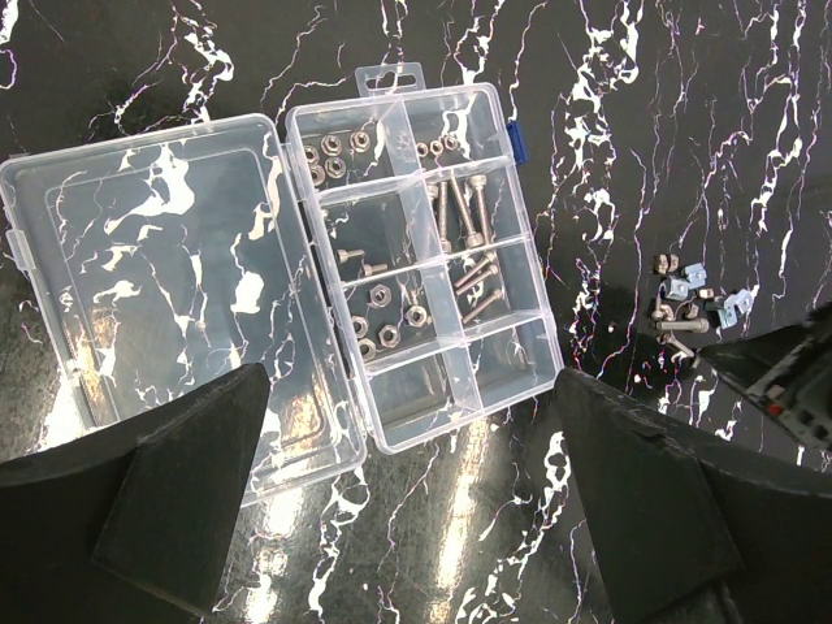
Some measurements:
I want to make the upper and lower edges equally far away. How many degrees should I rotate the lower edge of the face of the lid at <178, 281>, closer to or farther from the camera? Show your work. Normal (right, down, forward): (0.38, -0.01, -0.93)
Result: turn it farther from the camera by 4 deg
